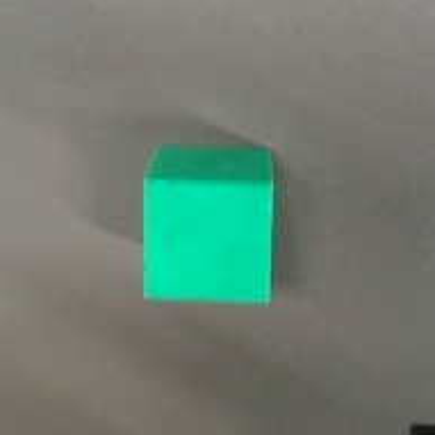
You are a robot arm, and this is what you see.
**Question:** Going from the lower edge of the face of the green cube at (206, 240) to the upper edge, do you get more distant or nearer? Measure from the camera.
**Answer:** Nearer.

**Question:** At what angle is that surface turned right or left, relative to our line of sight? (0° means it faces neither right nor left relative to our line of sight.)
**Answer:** Left by 2°.

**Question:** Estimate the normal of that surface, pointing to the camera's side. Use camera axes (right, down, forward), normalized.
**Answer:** x=-0.02, y=0.32, z=-0.95

